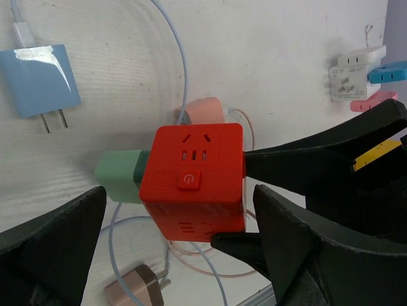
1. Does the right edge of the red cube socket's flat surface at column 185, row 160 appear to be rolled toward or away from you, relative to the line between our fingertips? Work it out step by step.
Normal (right, down, forward): [-0.16, -0.61, -0.77]
Line between the fingertips: [1.00, 0.00, 0.05]
Result: toward me
